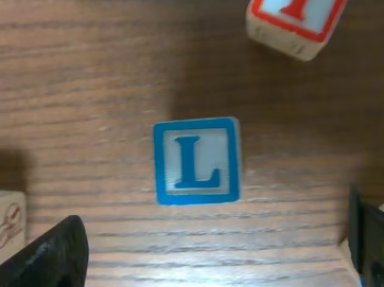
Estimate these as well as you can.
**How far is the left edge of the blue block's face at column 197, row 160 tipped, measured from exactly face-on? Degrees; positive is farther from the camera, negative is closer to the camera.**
9

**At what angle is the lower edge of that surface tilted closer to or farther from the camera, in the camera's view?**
5 deg farther from the camera

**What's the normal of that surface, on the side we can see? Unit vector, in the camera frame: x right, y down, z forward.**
(-0.17, 0.05, -0.98)

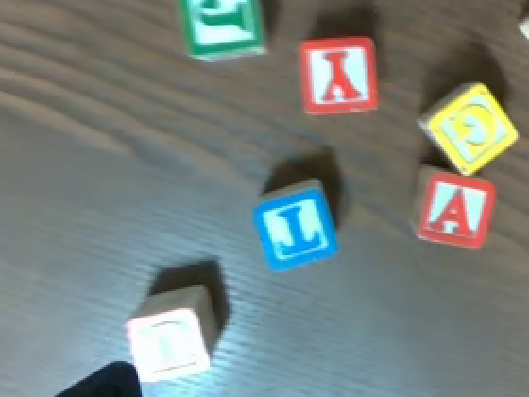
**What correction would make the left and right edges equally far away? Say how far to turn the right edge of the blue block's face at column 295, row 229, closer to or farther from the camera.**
turn it 2 deg farther from the camera

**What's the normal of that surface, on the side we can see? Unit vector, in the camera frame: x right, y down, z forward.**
(-0.08, 0.17, -0.98)

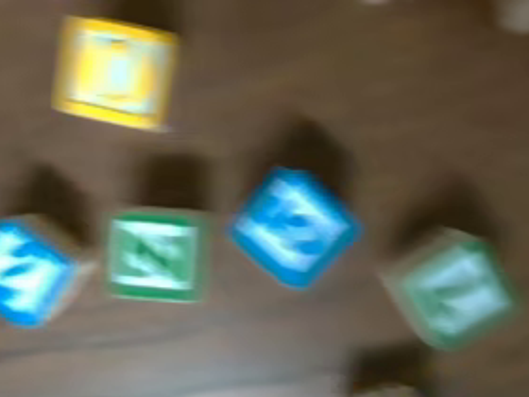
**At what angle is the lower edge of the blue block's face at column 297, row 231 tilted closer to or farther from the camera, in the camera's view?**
5 deg farther from the camera

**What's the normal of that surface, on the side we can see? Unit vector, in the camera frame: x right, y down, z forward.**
(-0.01, 0.04, -1.00)

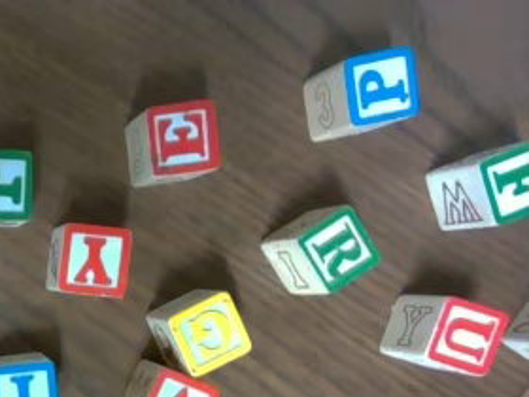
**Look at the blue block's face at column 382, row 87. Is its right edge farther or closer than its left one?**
farther

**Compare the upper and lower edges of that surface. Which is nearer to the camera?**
the lower edge

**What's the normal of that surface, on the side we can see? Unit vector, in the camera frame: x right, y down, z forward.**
(0.46, -0.10, -0.88)

